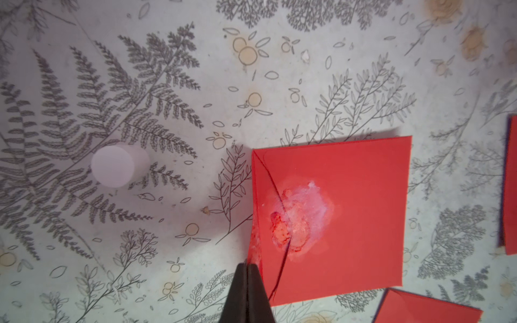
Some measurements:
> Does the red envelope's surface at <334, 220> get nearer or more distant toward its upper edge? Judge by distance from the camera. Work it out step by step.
Normal (right, down, forward): [0.16, 0.12, -0.98]
Result: Nearer
